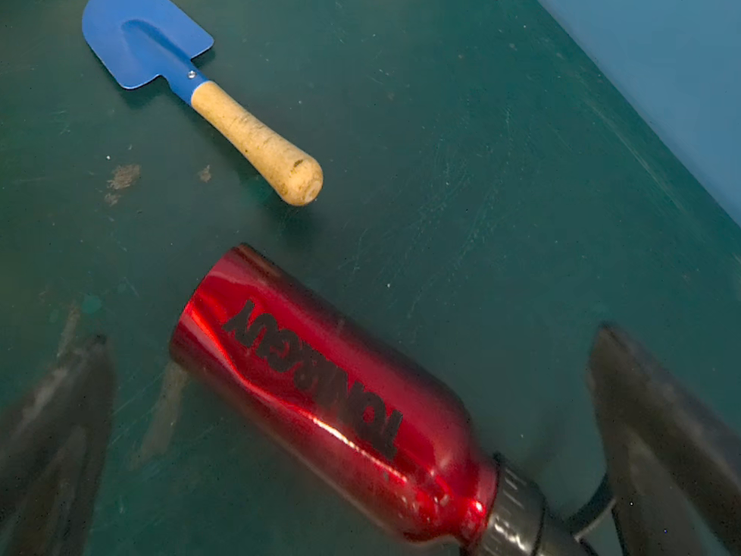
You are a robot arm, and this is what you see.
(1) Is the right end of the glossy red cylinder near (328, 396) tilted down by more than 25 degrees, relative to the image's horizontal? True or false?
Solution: True
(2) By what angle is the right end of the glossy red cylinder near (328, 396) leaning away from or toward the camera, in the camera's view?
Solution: 0 degrees
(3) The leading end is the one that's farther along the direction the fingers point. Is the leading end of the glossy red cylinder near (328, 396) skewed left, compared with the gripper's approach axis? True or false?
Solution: True
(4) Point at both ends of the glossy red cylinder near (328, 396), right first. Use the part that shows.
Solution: (487, 523) and (196, 290)
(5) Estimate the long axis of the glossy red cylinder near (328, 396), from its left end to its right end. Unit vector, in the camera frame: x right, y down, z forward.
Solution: [0.85, 0.52, -0.03]
